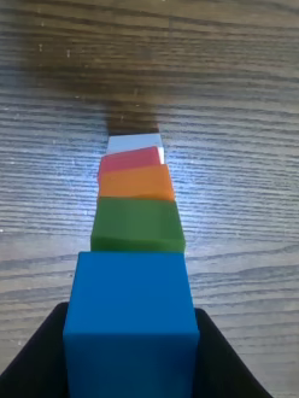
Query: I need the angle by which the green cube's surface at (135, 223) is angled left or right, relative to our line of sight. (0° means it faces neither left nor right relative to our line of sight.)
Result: 2 degrees right
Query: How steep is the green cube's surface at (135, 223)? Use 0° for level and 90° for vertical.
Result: 83 degrees
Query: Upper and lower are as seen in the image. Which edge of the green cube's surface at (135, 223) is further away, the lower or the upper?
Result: upper
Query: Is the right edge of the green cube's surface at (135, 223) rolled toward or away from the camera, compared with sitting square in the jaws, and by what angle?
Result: 0 degrees
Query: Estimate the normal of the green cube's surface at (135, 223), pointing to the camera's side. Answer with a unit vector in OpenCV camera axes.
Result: (0.04, -0.87, -0.50)
